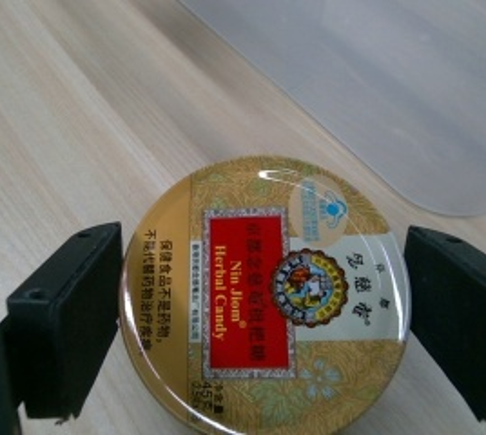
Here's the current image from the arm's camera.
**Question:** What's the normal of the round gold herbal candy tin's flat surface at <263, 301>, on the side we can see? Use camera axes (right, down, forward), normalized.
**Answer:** x=0.00, y=-0.33, z=-0.94

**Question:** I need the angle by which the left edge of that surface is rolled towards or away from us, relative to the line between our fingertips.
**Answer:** Away by 3°

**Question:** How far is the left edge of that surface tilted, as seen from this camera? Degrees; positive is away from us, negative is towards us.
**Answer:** -3

